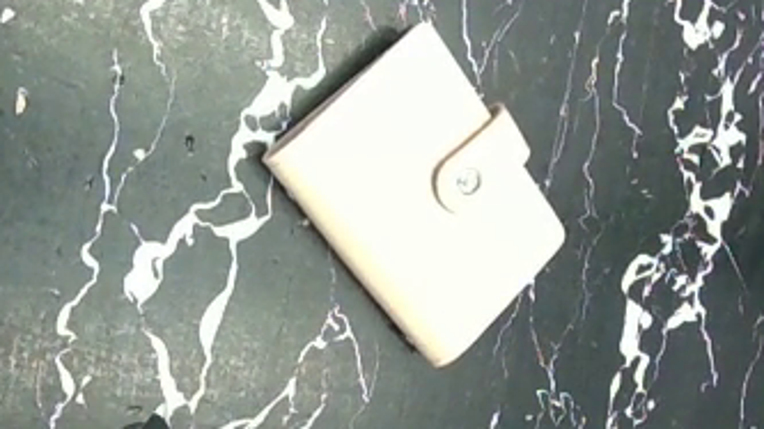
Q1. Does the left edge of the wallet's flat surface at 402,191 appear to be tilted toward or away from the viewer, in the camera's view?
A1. toward the viewer

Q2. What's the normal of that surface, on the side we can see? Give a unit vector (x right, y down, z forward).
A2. (0.43, 0.12, -0.90)

